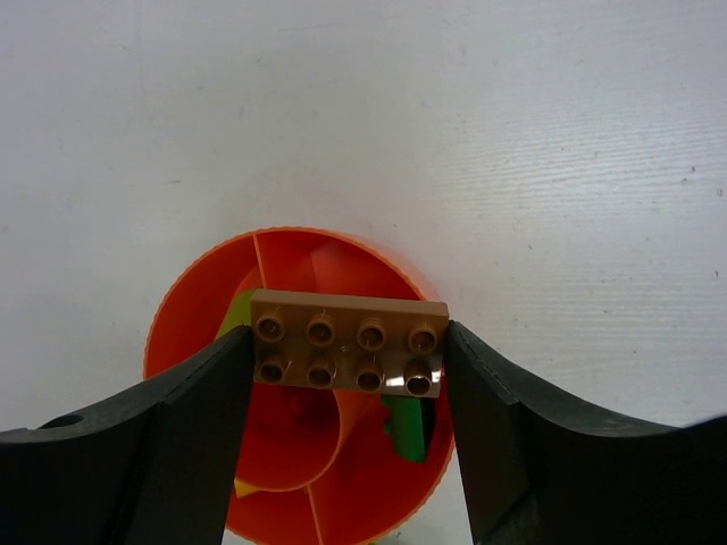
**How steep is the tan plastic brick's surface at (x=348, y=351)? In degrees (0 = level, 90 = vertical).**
15 degrees

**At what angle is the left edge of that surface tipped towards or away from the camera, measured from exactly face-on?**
8 degrees away

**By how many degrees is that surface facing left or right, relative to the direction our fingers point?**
6 degrees left

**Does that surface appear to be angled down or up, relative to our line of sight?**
down

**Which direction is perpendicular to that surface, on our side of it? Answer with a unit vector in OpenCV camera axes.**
(-0.09, 0.29, -0.95)

